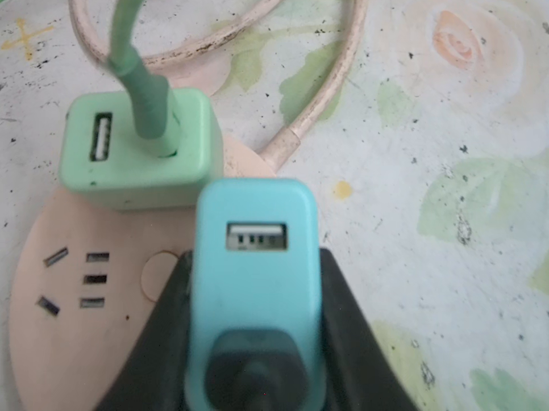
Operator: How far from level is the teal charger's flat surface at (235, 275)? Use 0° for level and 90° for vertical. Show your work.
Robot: Normal (right, down, forward): (0.05, -0.08, -1.00)
Up: (0.04, -0.11, -0.99)
Result: 2 degrees
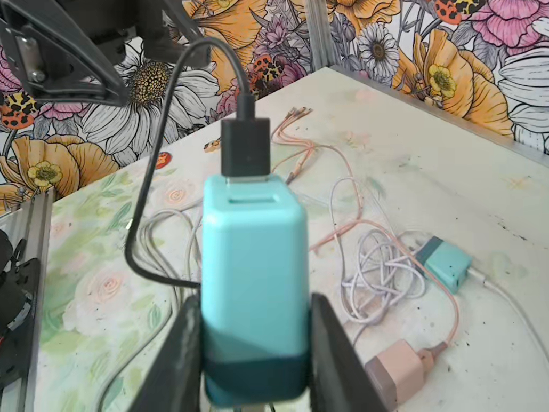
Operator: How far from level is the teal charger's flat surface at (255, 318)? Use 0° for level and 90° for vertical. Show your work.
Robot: Normal (right, down, forward): (0.12, 0.20, -0.97)
Up: (-0.22, -0.70, -0.67)
Result: 61 degrees
